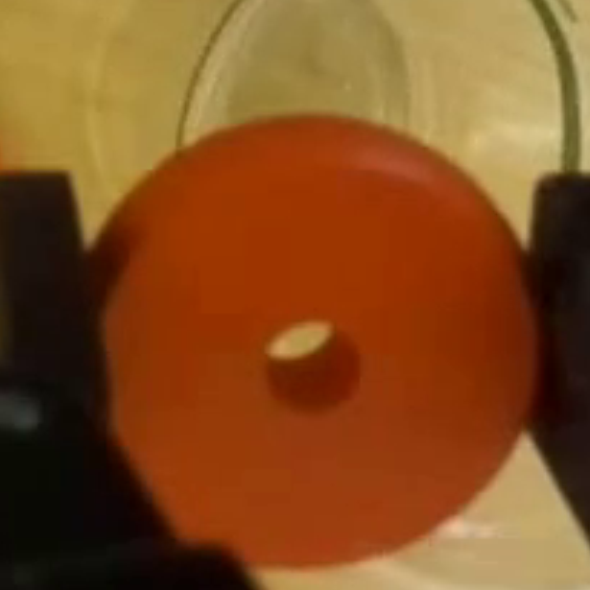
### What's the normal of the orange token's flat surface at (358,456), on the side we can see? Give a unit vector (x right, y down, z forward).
x=0.06, y=0.22, z=-0.97

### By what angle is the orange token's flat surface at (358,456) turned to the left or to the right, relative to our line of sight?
To the right by 5°

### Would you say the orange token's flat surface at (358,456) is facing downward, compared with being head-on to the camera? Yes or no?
Yes

